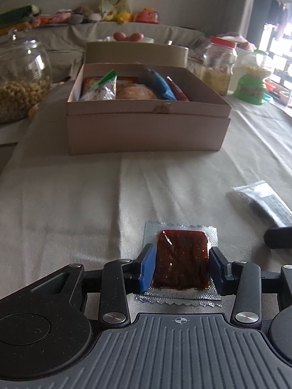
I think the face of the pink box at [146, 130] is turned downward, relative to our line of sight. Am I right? Yes.
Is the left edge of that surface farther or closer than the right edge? Closer.
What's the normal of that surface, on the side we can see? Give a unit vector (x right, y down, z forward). x=0.18, y=0.65, z=-0.74
